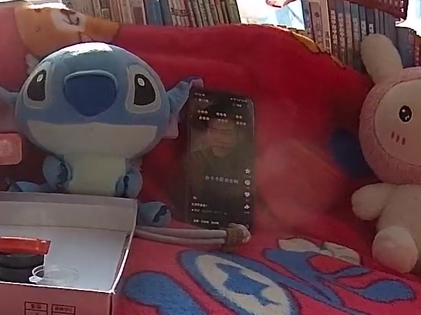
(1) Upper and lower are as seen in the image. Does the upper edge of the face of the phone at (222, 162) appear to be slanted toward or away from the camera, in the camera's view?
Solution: away
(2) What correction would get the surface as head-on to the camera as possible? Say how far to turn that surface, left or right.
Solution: turn it 14° left
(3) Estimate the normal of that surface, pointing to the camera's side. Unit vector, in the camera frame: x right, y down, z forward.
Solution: [0.21, -0.26, -0.94]
